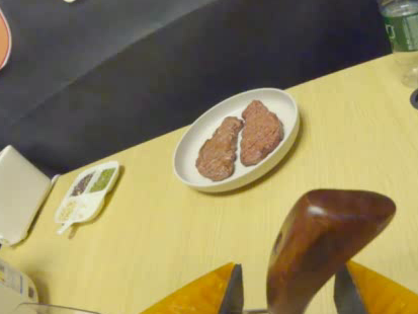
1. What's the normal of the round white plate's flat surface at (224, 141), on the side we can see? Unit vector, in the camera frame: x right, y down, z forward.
(-0.57, -0.60, -0.55)
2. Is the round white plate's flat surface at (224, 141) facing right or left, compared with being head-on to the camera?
Left.
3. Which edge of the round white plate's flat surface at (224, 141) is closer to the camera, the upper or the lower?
The lower edge.
